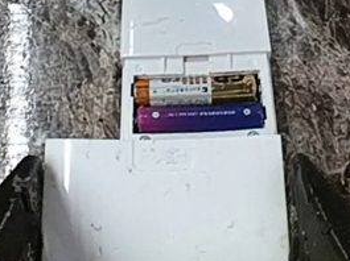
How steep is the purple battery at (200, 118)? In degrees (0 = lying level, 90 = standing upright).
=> 0 degrees
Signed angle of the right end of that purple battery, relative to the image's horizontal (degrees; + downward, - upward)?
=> -3
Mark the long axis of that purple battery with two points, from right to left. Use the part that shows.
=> (264, 113) and (136, 121)
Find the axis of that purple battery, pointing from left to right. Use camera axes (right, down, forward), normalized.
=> x=1.00, y=-0.04, z=-0.02
